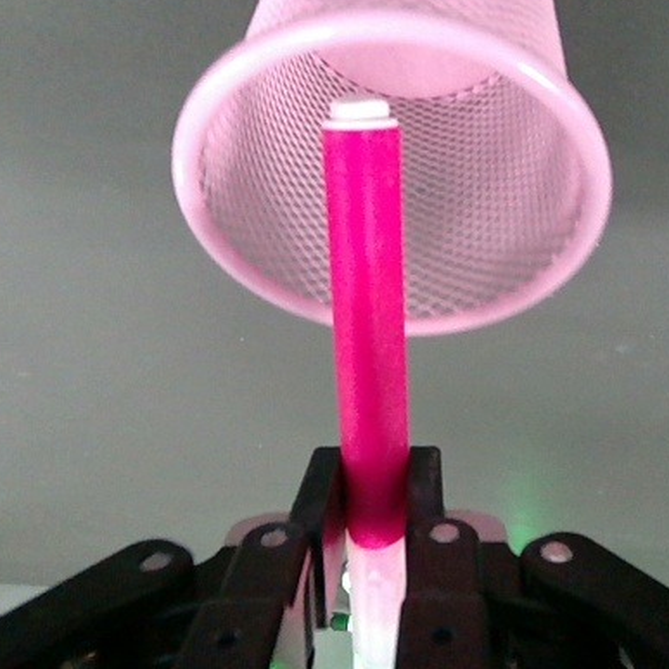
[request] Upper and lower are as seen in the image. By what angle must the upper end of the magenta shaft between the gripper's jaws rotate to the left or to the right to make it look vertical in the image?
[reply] turn it right by 3°
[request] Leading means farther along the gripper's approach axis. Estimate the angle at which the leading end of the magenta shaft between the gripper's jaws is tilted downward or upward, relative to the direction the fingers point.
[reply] down by 74°
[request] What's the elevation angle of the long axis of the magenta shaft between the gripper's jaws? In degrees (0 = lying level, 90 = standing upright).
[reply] 28°
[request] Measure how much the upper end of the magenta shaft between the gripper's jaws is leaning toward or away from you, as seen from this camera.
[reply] toward by 29°
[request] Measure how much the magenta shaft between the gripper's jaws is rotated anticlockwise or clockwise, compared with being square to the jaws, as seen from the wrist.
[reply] 0°
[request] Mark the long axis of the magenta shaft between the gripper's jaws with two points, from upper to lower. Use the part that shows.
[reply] (359,122) and (379,547)
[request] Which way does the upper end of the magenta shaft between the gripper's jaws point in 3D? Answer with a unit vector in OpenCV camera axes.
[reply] [-0.06, -0.89, -0.45]
